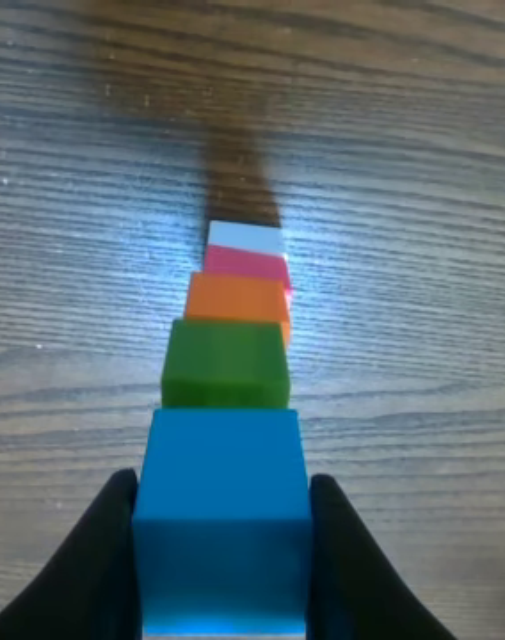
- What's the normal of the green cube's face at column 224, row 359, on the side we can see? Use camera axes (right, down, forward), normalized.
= [0.07, -0.81, -0.58]
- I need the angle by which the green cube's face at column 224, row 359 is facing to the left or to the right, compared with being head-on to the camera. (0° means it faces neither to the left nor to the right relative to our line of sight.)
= Right by 4°
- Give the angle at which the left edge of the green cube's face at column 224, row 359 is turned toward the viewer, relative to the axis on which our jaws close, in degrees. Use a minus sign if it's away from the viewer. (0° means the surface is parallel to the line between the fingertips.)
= 2
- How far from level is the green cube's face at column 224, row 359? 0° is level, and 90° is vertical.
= 81°
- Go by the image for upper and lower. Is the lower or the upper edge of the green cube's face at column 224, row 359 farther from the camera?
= Upper
